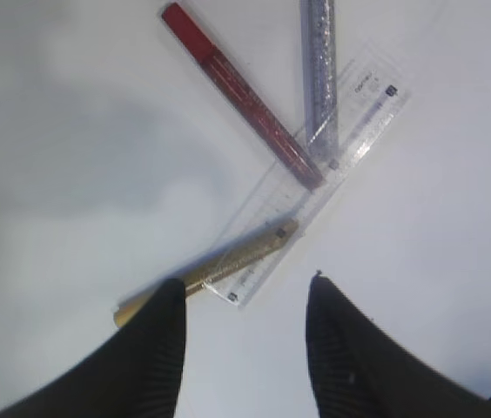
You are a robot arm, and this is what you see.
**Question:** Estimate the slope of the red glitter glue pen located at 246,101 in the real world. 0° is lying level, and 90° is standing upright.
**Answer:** 1 degree

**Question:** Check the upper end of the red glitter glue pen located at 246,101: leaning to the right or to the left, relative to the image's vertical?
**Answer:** left

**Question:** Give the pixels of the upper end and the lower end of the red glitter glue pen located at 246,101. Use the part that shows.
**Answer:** 167,7 and 317,186

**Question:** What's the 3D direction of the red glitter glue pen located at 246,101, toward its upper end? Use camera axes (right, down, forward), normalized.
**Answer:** (-0.65, -0.73, -0.21)

